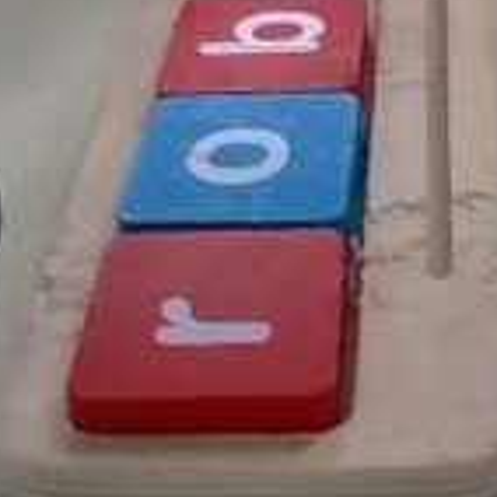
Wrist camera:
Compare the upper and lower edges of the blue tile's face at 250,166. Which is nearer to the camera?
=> lower
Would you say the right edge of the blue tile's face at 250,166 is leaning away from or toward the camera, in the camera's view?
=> toward
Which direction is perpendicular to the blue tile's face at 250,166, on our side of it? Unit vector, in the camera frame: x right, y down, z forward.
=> (-0.13, -0.78, -0.61)
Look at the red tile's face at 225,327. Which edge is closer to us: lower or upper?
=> lower
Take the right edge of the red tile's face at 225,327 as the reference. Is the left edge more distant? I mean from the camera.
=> yep
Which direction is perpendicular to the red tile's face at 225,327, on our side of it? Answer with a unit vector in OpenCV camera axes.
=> (-0.13, -0.77, -0.63)
